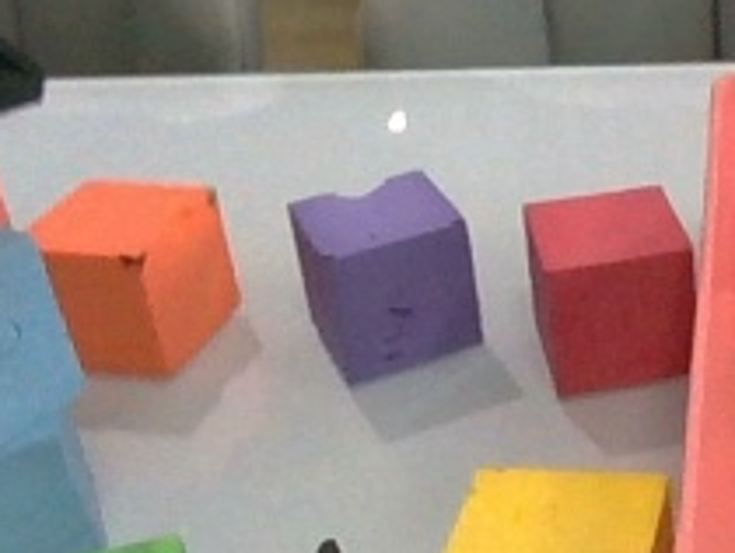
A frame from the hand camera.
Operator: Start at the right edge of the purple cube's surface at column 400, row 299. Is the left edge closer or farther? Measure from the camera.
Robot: Closer.
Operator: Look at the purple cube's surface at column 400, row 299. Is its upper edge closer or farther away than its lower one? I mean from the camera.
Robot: Closer.
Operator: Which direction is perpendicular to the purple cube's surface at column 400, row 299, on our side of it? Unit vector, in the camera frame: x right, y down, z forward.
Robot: [0.26, 0.46, -0.85]
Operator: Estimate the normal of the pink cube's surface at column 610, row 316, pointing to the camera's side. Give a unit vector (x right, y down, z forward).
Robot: [0.01, 0.52, -0.86]
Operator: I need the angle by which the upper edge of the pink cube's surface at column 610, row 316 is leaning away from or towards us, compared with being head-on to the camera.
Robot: 33 deg towards us.
